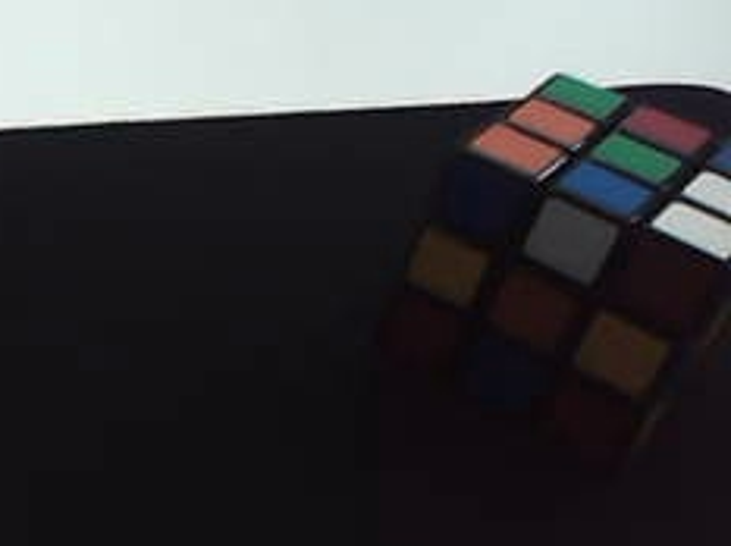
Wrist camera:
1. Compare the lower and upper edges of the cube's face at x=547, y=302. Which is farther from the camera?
lower
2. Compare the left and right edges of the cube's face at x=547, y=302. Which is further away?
left
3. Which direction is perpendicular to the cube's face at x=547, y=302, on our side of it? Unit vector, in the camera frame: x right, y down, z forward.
(-0.43, 0.40, -0.81)
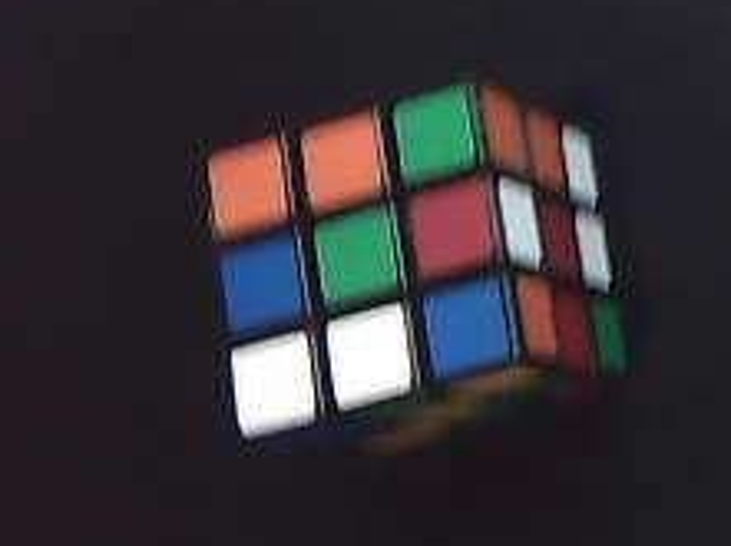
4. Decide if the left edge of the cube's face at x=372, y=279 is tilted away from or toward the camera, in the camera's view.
away
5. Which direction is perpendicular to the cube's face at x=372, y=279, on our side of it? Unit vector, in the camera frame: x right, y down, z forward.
(-0.49, -0.11, -0.86)
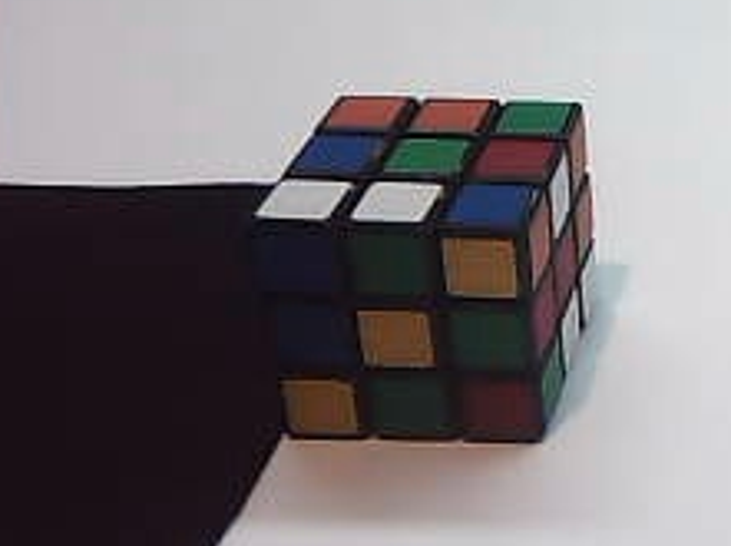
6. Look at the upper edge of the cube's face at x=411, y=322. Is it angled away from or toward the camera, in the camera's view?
toward
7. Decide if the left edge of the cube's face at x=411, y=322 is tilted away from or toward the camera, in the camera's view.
away
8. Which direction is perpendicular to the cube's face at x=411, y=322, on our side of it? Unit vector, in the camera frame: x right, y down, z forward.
(-0.29, 0.55, -0.78)
